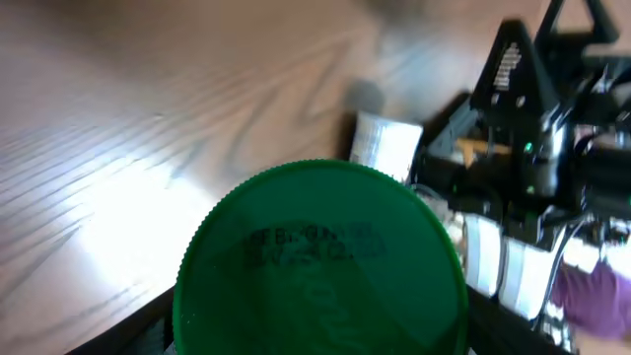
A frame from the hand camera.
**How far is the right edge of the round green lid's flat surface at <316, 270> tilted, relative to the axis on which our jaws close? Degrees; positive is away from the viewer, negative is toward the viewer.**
1

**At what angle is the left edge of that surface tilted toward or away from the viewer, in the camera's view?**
1 degree toward

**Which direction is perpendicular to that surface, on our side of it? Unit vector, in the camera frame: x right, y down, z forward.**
x=0.02, y=-0.15, z=-0.99

